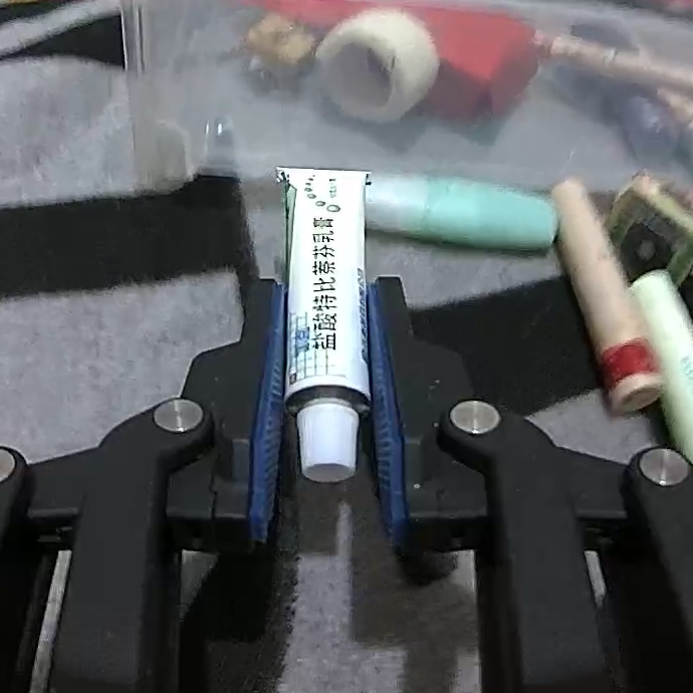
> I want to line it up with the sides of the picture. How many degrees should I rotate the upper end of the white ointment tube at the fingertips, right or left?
Turn it 1 degree right.
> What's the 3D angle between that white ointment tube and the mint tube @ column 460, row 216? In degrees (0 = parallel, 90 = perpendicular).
87 degrees.
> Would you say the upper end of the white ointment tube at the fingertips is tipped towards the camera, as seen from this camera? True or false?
False.
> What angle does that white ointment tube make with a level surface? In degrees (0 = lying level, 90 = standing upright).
0 degrees.
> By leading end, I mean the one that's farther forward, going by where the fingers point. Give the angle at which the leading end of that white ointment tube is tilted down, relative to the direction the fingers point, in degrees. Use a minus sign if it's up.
-24
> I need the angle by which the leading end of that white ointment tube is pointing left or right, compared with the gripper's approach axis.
1 degree left.
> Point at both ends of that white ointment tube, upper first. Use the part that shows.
column 324, row 168 and column 329, row 482
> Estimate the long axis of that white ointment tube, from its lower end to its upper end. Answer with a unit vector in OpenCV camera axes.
[-0.03, -0.85, 0.53]
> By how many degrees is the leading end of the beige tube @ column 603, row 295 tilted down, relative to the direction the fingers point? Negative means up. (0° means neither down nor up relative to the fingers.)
-21
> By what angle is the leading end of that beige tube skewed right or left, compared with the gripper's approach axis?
0 degrees.
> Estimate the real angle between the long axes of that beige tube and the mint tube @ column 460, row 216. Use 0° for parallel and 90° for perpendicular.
88 degrees.
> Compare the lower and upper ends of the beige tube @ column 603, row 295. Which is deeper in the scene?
The upper end.
